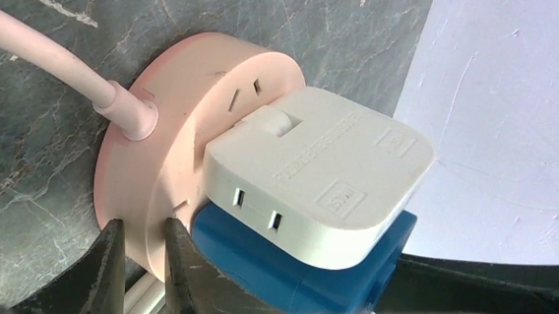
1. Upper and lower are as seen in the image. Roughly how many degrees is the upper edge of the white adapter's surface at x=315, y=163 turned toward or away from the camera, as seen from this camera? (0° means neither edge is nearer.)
51 deg away
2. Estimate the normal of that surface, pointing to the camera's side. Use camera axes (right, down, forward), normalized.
[0.18, -0.76, -0.62]
